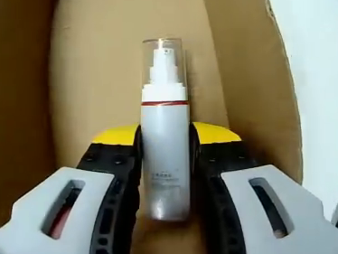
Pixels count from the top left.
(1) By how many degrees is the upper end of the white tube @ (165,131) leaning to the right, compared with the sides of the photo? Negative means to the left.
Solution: -3
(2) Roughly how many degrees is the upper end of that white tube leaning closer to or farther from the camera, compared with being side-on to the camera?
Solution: 4 degrees closer
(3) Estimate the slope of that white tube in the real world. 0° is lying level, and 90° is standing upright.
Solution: 5 degrees
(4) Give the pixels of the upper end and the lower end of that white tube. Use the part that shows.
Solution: (161,39) and (171,221)
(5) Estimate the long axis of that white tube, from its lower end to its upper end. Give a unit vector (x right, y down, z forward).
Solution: (-0.05, -1.00, -0.03)
